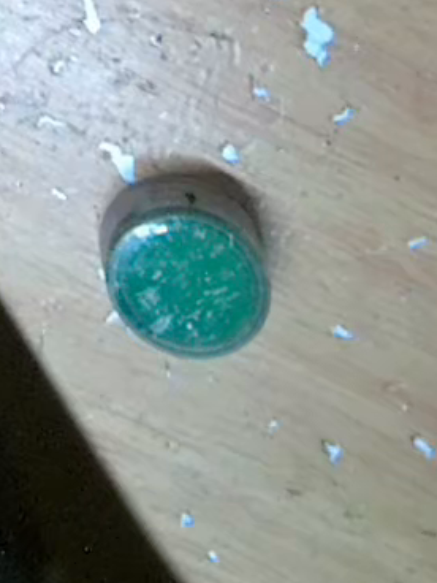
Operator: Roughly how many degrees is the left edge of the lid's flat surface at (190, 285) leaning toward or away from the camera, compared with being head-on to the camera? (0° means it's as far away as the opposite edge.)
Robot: 7° toward
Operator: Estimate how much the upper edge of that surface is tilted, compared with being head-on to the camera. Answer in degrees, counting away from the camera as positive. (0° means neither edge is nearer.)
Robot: -36
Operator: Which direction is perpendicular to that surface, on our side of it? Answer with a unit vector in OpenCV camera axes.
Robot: x=0.11, y=0.59, z=-0.80
